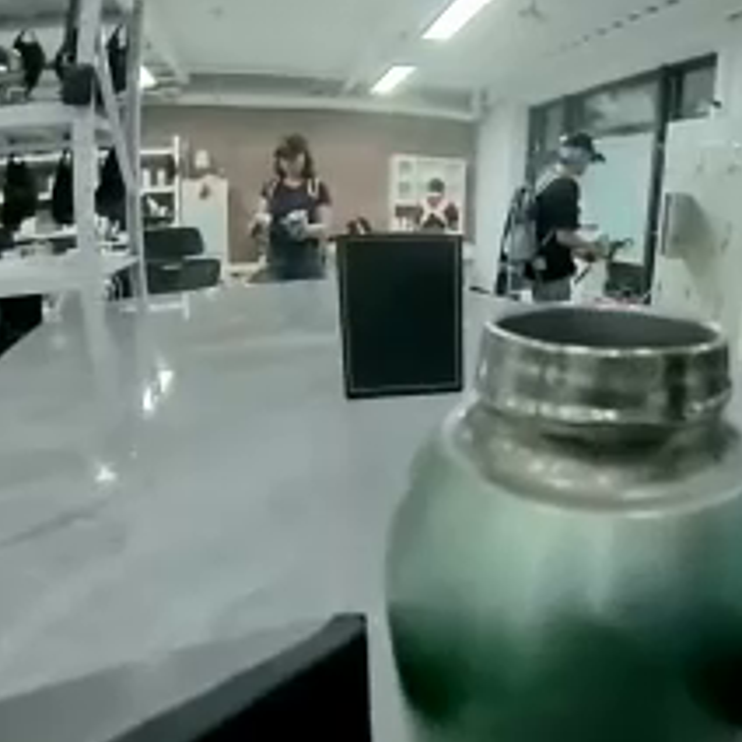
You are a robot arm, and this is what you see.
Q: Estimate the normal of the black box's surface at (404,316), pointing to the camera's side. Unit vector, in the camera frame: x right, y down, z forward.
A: (0.02, 0.26, -0.97)
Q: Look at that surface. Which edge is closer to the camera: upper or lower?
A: The upper edge.
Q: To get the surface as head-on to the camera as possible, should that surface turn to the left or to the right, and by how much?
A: Turn it 4° to the left.
